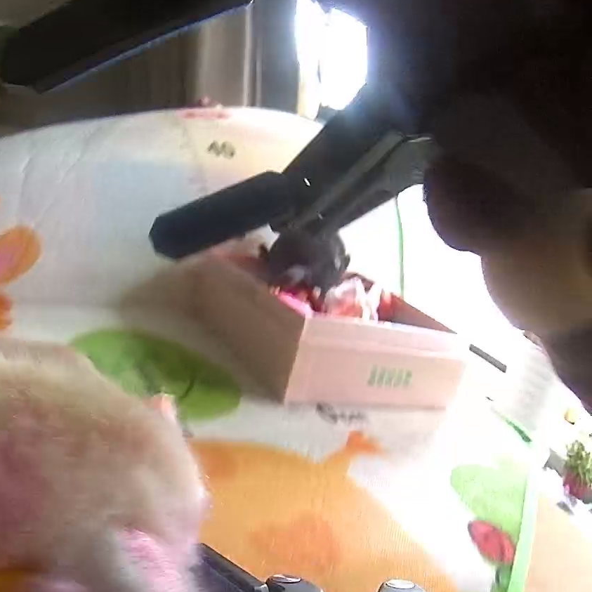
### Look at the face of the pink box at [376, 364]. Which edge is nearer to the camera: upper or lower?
Upper

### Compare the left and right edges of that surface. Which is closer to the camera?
Left

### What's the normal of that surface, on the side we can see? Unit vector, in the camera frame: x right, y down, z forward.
[0.50, 0.28, -0.82]

